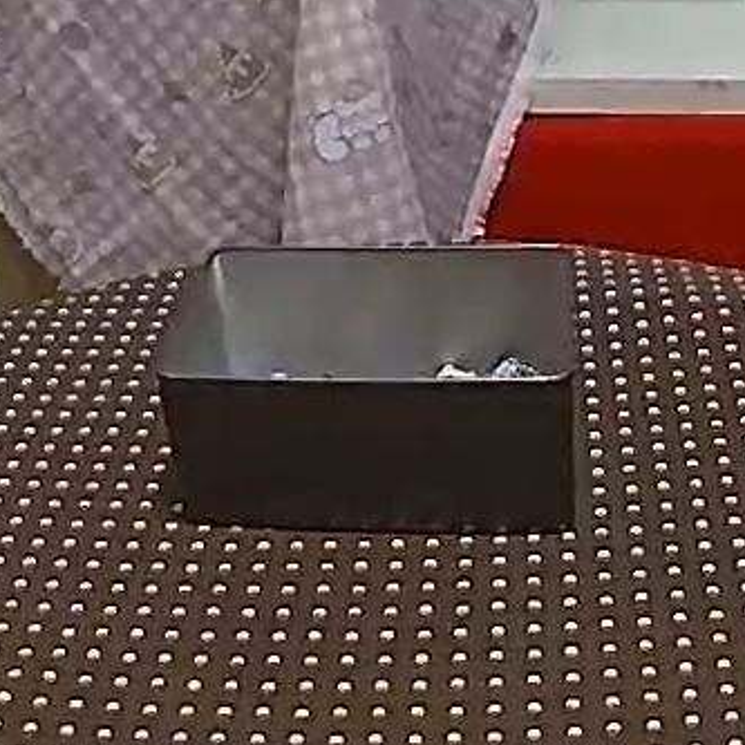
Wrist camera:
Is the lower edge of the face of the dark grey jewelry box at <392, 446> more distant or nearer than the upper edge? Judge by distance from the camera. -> More distant.
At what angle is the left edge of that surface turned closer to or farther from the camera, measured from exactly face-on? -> 8° farther.
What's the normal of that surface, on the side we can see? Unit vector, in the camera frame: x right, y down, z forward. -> (-0.12, 0.56, -0.82)
